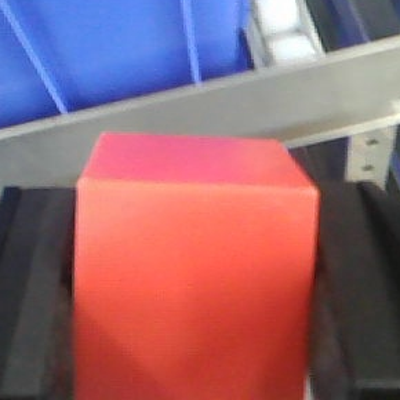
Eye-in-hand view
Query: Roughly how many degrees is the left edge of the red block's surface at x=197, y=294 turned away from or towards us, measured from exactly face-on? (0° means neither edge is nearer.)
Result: 8° towards
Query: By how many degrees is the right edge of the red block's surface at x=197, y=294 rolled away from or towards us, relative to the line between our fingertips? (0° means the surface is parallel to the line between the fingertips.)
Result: 5° away
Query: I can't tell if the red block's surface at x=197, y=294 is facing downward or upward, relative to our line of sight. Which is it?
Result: down
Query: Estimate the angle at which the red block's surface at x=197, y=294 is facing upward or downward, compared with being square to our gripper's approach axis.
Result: 13° up
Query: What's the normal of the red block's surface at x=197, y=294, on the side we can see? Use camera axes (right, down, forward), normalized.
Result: (0.12, 0.36, -0.93)
